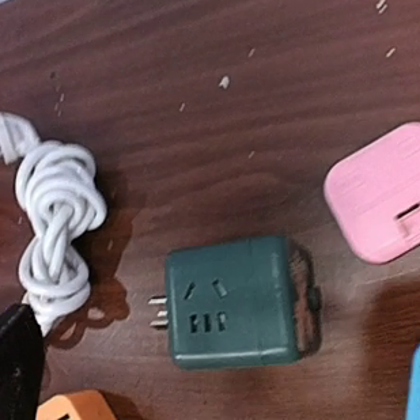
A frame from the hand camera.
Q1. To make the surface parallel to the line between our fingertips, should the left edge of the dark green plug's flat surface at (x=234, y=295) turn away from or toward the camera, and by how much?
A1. turn it 19° toward the camera

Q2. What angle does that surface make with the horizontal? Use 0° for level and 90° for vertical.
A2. 0°

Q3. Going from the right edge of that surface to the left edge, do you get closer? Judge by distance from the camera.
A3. no

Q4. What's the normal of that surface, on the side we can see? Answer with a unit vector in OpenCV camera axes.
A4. [-0.38, -0.22, -0.90]

